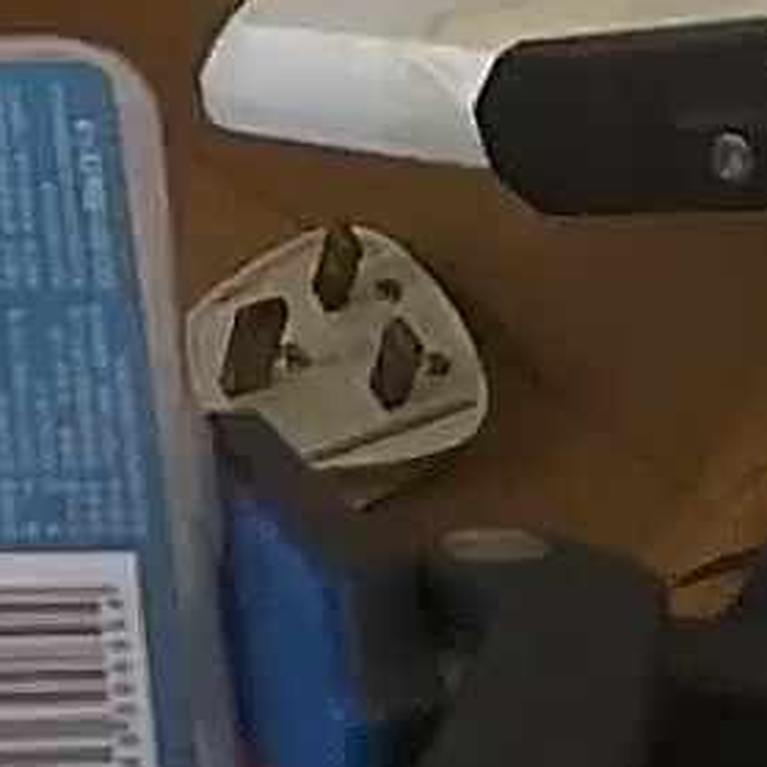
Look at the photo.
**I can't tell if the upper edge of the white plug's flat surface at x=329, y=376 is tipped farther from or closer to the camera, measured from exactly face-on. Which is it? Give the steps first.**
Normal (right, down, forward): [0.21, -0.42, -0.88]
Result: Farther from the camera.

